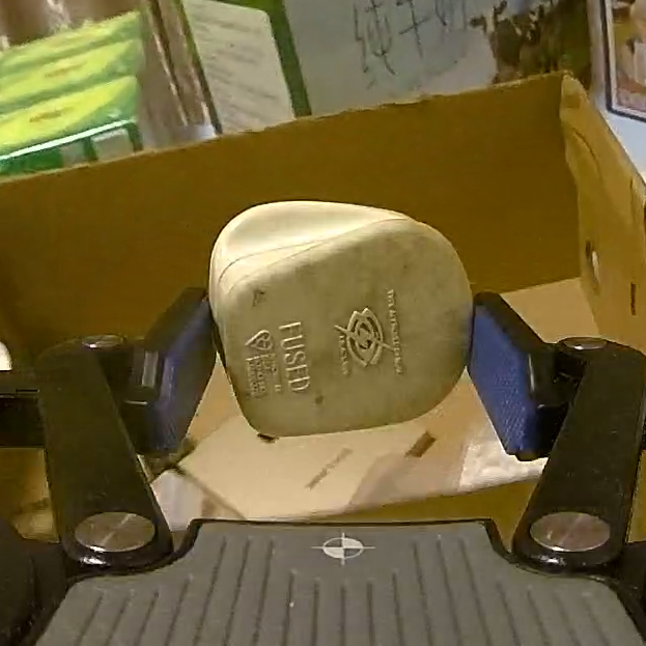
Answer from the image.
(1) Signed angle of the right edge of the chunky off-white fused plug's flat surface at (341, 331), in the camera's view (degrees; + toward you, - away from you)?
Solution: -8
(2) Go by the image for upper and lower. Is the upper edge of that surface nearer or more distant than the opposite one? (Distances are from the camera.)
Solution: nearer
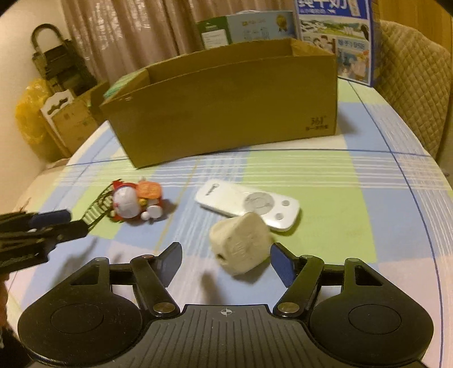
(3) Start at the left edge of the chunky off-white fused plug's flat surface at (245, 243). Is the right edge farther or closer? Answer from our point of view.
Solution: farther
